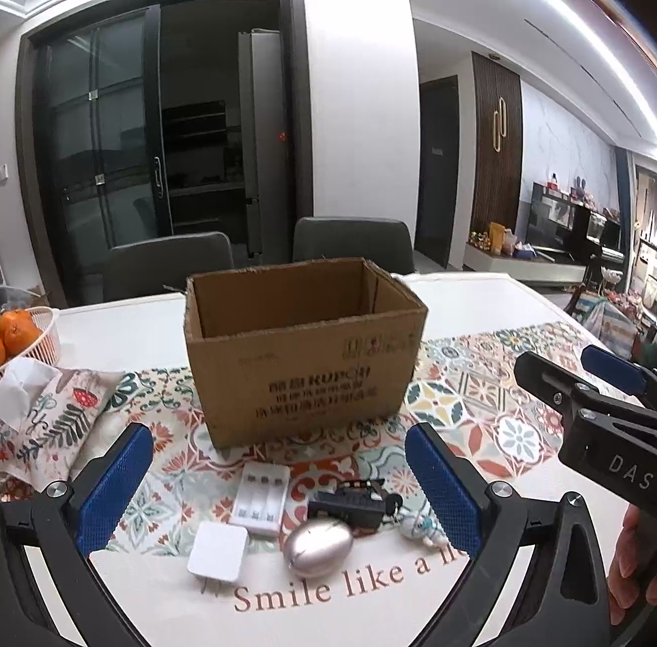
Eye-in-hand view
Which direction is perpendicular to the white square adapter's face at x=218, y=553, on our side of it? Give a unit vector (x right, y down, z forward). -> [0.05, -0.86, -0.51]
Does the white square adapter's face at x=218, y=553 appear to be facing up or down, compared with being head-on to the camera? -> up
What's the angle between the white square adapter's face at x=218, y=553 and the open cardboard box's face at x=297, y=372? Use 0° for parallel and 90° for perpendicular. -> 88 degrees
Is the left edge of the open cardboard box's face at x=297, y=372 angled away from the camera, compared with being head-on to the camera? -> no
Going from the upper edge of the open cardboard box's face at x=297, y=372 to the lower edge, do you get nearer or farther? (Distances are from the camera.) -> farther
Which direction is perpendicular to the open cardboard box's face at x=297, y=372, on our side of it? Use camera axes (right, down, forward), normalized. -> [0.33, 0.52, -0.79]
